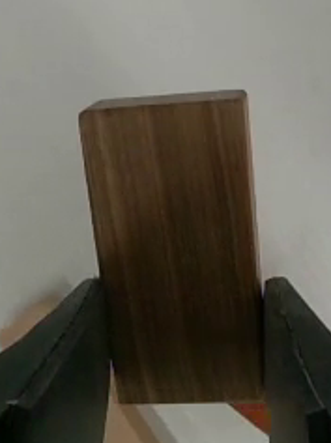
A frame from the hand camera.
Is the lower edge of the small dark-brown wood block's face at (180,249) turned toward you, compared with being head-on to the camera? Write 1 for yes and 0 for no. 0
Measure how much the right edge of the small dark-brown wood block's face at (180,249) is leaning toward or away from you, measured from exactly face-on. Toward by 6 degrees.
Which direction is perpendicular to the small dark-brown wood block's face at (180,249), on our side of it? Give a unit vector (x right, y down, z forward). x=-0.12, y=0.27, z=-0.96
